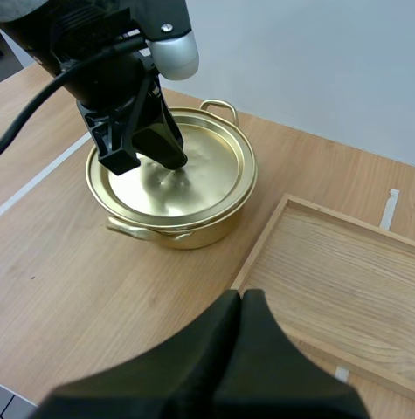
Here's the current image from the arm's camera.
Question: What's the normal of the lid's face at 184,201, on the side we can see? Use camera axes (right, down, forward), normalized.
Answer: (-0.09, -0.58, -0.81)

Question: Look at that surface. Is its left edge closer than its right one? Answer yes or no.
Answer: no

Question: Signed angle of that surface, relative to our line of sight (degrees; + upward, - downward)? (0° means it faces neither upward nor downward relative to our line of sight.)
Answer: 37

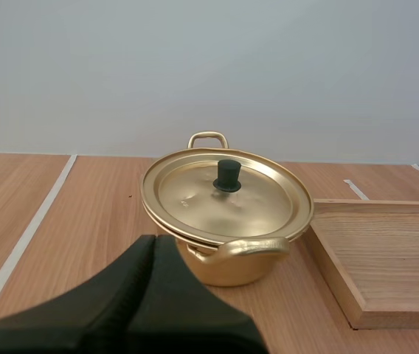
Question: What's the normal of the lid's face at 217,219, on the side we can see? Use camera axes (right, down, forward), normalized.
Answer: (0.09, -0.86, -0.51)

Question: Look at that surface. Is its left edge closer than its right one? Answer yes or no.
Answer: yes

